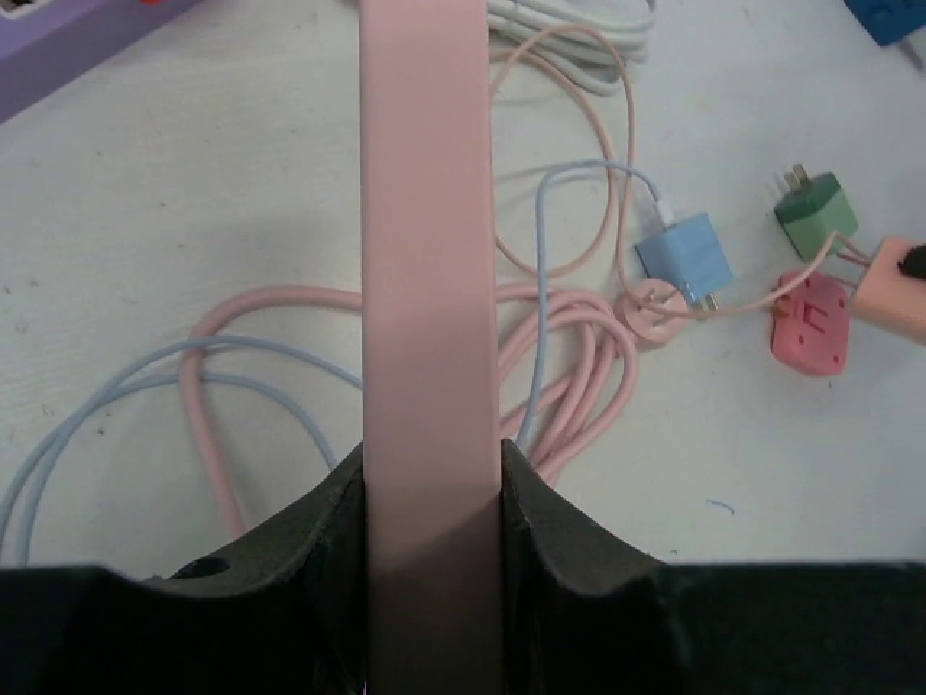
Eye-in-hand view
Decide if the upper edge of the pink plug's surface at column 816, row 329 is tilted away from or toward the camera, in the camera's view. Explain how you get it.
Normal (right, down, forward): [0.38, -0.13, -0.92]
Result: away from the camera
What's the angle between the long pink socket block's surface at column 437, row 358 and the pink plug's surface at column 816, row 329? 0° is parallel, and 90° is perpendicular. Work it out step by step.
Normal (right, down, forward): [-0.01, -0.07, -1.00]
Other normal: [0.38, -0.13, -0.92]
Result: 23 deg
